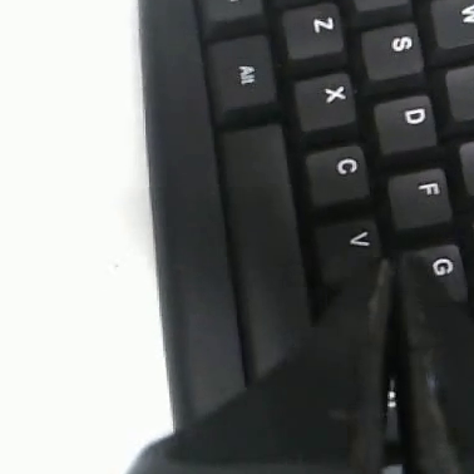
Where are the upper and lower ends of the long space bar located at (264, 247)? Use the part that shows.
(246, 128) and (282, 373)
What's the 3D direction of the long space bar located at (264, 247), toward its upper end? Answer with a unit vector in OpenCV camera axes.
[-0.15, -0.99, 0.08]
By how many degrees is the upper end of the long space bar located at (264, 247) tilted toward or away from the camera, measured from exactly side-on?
Away from the camera by 3°
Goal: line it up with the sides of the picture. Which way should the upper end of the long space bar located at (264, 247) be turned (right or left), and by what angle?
Turn it right by 8°
